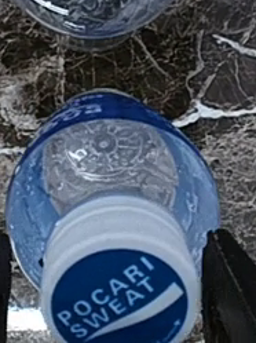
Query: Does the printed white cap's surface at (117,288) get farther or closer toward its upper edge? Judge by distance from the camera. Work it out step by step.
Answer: Normal (right, down, forward): [0.07, 0.20, -0.98]
Result: closer
